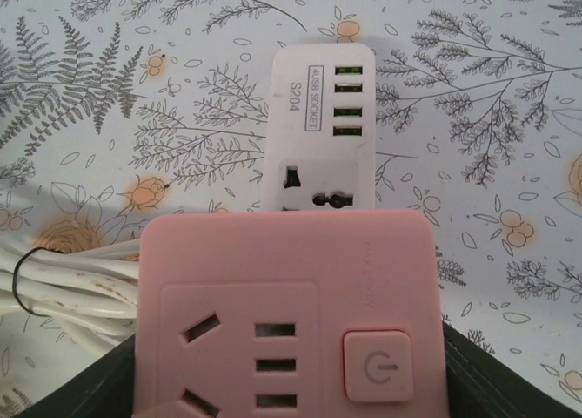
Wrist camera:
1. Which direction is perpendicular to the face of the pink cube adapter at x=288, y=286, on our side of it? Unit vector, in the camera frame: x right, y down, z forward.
[-0.03, -0.16, -0.99]
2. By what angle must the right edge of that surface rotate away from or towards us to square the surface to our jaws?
0 degrees
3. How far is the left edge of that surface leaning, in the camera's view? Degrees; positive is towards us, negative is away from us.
-2
